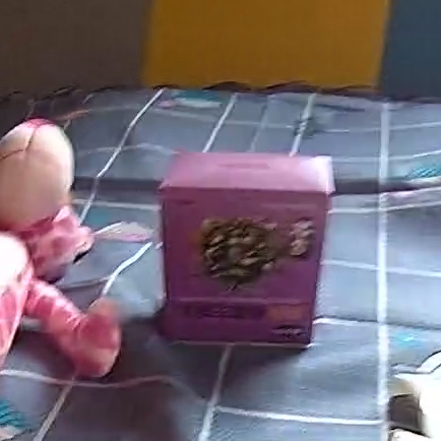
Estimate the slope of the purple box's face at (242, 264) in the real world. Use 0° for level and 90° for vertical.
88 degrees
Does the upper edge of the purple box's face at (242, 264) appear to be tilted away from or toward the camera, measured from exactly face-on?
Toward the camera
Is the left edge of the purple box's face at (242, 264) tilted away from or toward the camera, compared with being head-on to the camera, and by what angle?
Away from the camera by 4 degrees
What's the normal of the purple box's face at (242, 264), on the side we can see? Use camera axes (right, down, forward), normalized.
x=-0.09, y=0.44, z=-0.89
